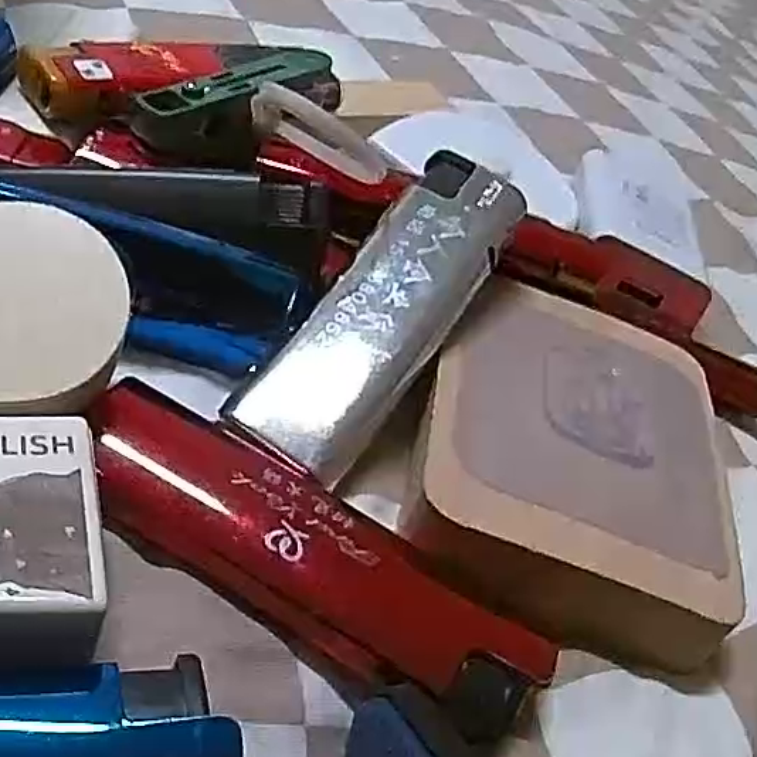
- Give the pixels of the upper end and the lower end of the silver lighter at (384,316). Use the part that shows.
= (486,164) and (275,464)
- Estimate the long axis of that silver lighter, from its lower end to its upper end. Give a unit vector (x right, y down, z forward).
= (0.50, -0.68, 0.53)
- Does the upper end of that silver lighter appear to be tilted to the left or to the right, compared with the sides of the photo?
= Right
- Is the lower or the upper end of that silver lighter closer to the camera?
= Lower
